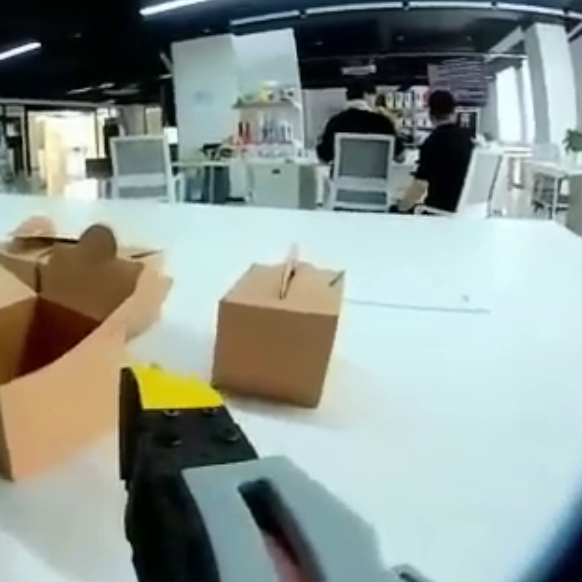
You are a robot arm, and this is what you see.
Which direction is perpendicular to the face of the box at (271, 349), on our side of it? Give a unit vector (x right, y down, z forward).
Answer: (-0.17, 0.37, -0.92)
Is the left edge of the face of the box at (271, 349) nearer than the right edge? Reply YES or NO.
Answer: NO
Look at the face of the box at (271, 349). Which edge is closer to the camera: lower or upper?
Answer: Upper.
